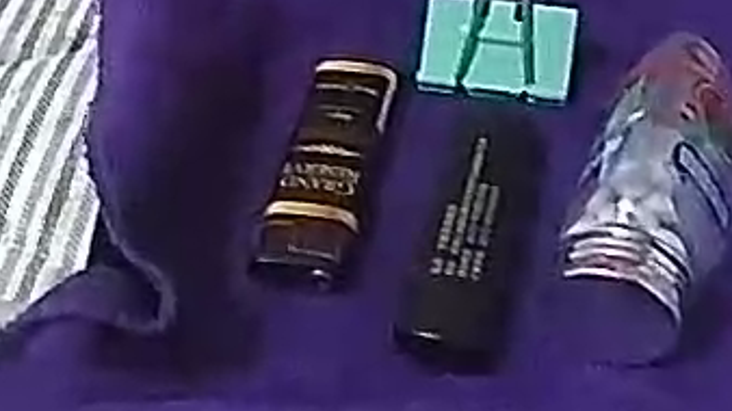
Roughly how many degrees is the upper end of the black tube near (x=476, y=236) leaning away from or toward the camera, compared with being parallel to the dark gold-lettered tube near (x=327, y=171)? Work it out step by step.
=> Ends: upper (x=511, y=105); lower (x=442, y=367)
Axis, lower to upper (right, down, forward): x=0.24, y=-0.70, z=0.68
Other ends: upper (x=363, y=57); lower (x=293, y=286)
Other axis, lower to upper: x=0.19, y=-0.71, z=0.68
Result: 0 degrees
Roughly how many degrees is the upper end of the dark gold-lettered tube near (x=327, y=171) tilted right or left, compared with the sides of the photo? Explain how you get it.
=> Ends: upper (x=363, y=57); lower (x=293, y=286)
Result: right by 17 degrees
